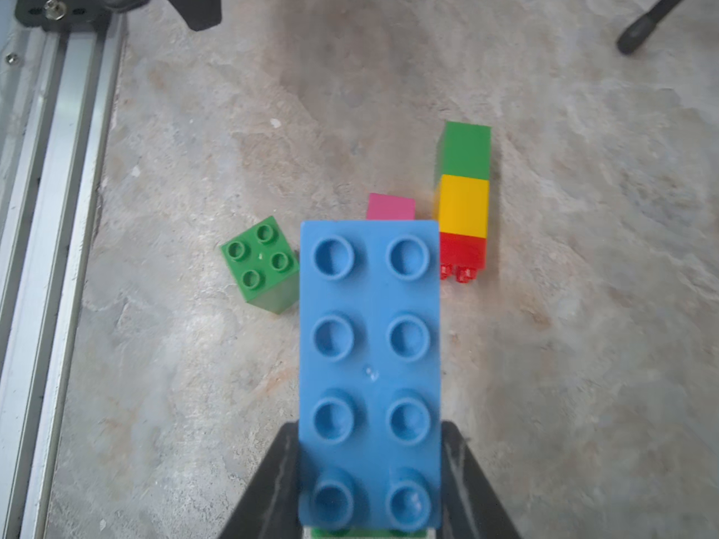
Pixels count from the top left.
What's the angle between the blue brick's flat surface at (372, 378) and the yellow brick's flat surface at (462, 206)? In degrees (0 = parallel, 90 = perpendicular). 11°
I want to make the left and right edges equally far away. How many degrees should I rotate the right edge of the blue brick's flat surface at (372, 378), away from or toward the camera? turn it away from the camera by 4°
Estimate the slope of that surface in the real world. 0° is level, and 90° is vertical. 14°
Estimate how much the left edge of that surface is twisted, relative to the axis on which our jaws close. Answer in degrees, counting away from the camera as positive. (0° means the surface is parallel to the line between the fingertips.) 4
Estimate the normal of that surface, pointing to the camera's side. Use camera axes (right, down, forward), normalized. x=-0.10, y=0.03, z=-1.00
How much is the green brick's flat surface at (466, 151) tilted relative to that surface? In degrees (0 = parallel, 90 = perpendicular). 13°
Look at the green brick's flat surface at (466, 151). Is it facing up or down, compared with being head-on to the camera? up
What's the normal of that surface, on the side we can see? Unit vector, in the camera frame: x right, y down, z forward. x=-0.02, y=-0.19, z=-0.98
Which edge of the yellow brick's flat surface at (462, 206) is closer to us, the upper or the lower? the lower edge
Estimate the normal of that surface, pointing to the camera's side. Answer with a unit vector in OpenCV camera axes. x=-0.02, y=-0.15, z=-0.99
